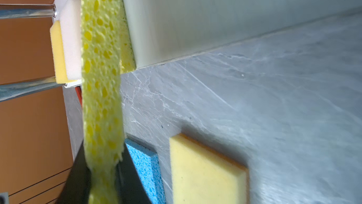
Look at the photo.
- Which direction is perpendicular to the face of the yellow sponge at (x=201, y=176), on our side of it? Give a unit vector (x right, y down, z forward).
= x=-0.64, y=0.26, z=-0.72
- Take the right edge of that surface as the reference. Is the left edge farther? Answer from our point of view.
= Yes
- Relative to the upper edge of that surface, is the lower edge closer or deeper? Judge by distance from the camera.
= Deeper
